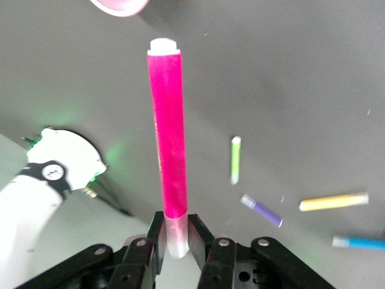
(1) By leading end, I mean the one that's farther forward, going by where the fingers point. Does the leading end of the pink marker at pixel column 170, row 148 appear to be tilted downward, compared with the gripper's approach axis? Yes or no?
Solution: yes
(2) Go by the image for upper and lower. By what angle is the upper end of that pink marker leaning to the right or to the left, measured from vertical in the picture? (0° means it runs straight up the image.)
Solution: to the left by 4°
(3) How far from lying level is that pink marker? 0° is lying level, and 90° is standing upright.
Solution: 17°
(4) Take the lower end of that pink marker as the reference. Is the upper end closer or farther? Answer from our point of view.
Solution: closer
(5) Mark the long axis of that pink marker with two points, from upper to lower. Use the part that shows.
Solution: column 163, row 38 and column 178, row 258
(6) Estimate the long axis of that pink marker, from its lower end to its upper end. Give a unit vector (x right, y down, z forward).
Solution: x=-0.02, y=-0.90, z=-0.44
